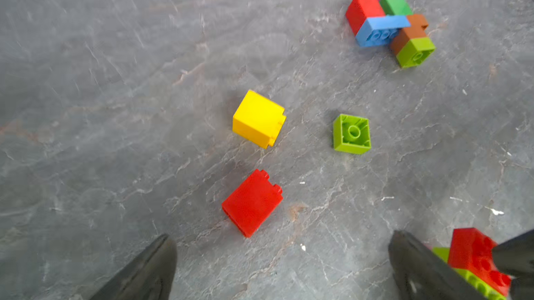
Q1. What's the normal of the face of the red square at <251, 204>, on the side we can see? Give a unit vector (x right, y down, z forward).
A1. (0.14, -0.30, -0.94)

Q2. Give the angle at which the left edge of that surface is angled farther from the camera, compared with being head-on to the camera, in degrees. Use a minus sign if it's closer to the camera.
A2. -5

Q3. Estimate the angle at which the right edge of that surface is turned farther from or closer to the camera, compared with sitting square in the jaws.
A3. farther by 12 degrees

